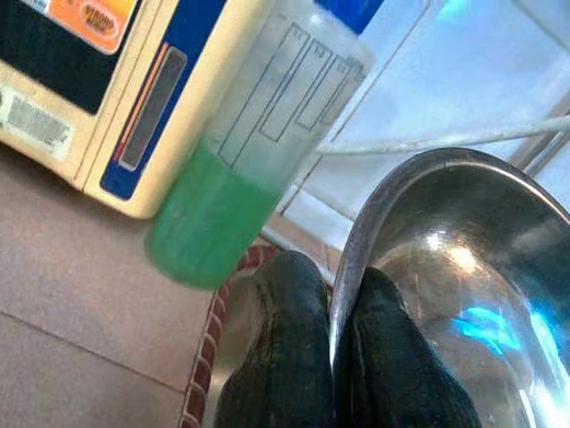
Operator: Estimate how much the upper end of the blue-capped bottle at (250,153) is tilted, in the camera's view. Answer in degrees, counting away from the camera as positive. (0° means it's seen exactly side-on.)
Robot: -18
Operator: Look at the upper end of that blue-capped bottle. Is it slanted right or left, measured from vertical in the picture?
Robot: Right.
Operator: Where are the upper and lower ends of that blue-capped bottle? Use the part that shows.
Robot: (333,15) and (175,280)
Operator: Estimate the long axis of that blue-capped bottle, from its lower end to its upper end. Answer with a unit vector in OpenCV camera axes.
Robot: (0.53, -0.78, -0.34)
